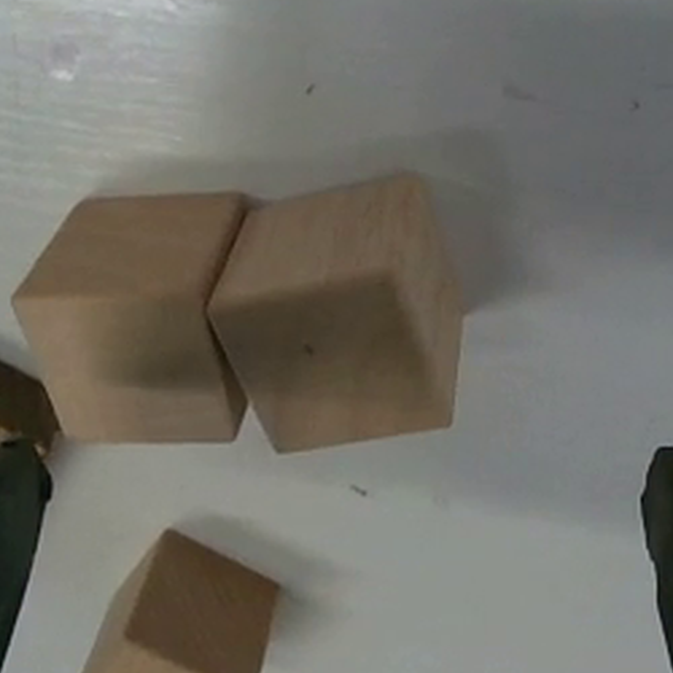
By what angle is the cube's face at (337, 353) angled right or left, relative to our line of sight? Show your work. Normal (right, down, forward): x=-0.15, y=0.58, z=-0.80
Result: left by 11 degrees
